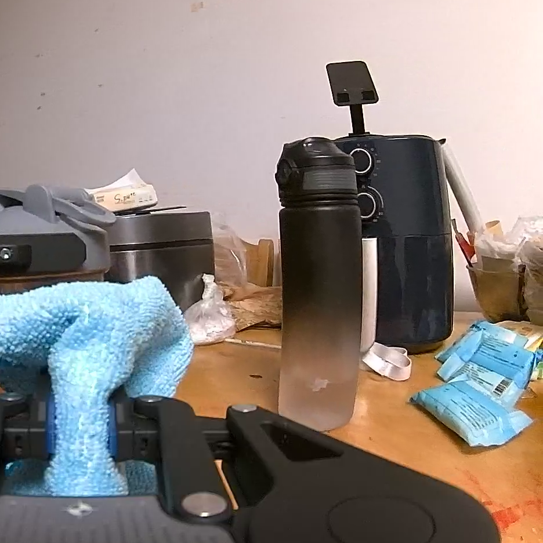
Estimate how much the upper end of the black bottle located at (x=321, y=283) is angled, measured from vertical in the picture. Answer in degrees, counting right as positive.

-1

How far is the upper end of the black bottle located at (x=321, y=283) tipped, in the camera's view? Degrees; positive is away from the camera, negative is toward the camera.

-9

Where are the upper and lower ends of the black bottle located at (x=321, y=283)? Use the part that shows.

(x=310, y=138) and (x=312, y=429)

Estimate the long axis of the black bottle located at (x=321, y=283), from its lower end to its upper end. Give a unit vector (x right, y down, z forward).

(-0.03, -0.99, -0.11)

